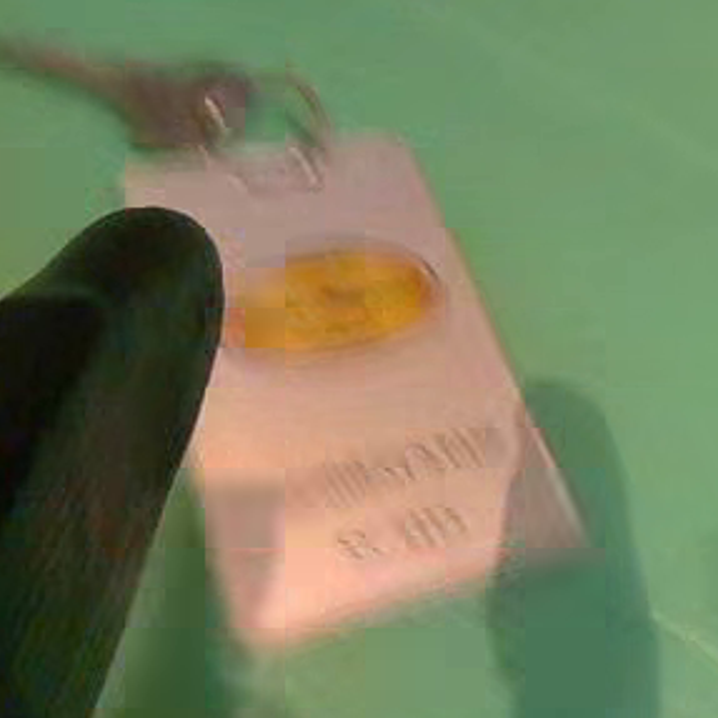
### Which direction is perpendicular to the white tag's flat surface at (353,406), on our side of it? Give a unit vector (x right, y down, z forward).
x=0.08, y=-0.50, z=-0.86

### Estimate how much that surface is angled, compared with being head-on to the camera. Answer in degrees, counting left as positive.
-5

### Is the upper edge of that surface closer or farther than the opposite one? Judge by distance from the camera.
farther

